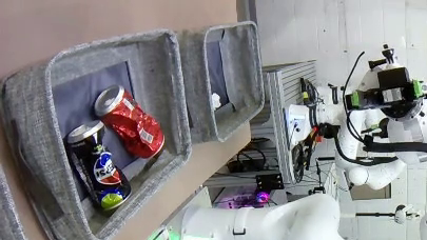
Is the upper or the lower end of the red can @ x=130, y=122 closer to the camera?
upper
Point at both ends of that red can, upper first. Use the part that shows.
x=102, y=92 and x=158, y=151
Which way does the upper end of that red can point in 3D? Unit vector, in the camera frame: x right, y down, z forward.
x=-0.39, y=-0.59, z=-0.71
